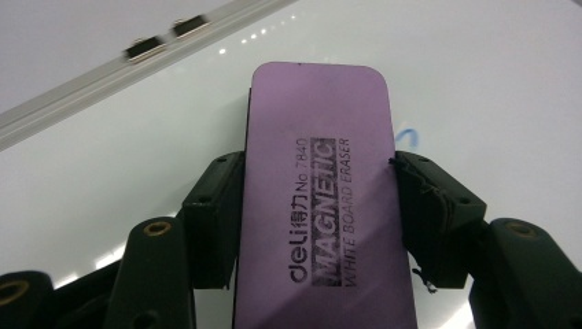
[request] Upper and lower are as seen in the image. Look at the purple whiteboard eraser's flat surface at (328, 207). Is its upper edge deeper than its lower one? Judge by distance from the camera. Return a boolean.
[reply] true
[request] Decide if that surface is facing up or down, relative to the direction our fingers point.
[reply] up
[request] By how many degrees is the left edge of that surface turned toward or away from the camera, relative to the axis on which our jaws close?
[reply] toward the camera by 3 degrees
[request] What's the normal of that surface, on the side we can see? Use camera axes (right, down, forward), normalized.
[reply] [0.06, -0.37, -0.93]
